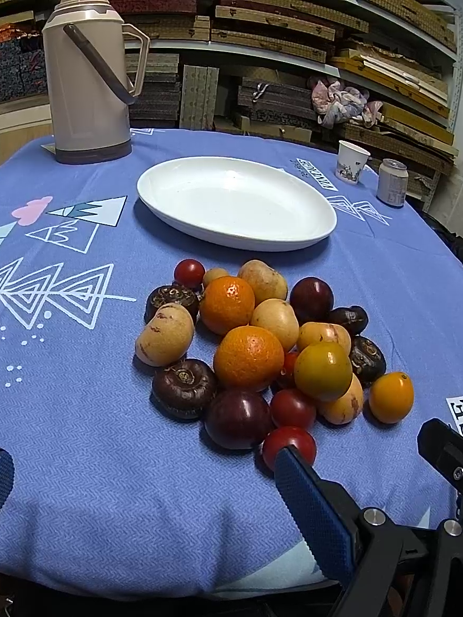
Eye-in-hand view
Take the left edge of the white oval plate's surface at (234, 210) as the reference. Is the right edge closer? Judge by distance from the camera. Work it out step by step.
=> Normal (right, down, forward): (0.18, -0.70, -0.69)
Result: no
